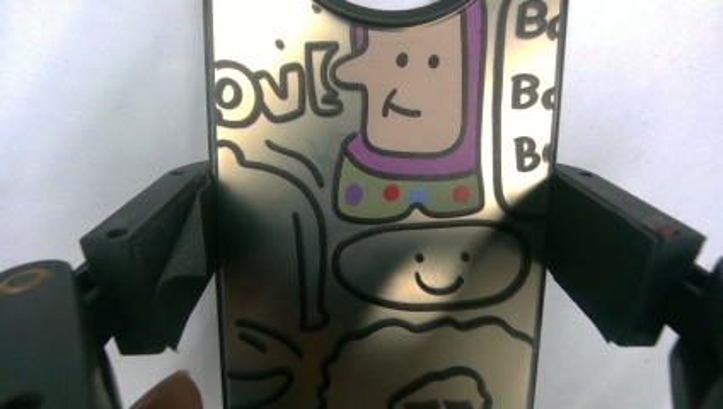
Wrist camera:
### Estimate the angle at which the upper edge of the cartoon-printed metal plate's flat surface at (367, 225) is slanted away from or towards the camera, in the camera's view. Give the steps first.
Normal (right, down, forward): [0.05, 0.09, -0.99]
Result: 8° towards

